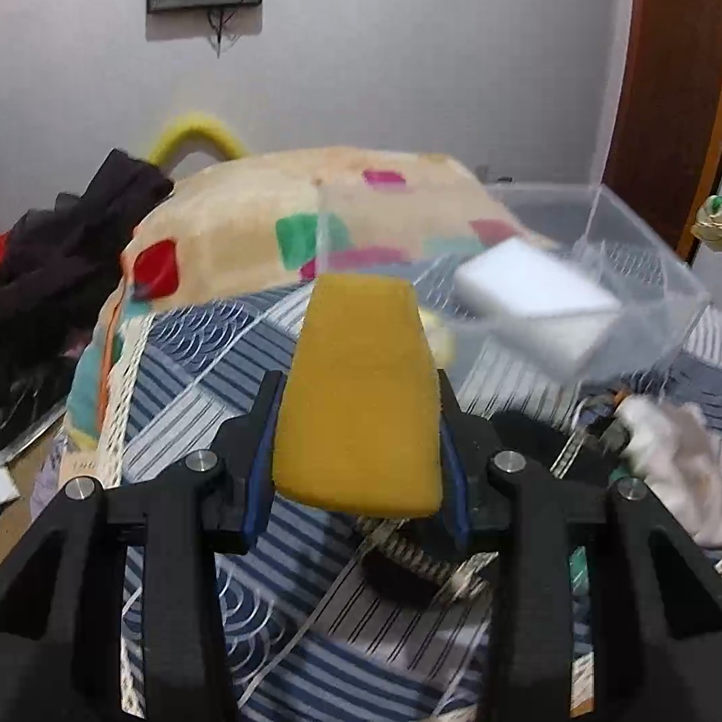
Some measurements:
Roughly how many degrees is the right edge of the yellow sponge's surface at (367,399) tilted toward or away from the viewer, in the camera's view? Toward the viewer by 2°.
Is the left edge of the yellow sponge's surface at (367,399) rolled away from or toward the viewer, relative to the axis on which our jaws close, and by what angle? Away from the viewer by 4°.
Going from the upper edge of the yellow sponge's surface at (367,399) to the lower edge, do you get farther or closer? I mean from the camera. Closer.
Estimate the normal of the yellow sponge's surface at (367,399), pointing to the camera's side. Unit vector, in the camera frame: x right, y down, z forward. [-0.05, -0.51, -0.86]
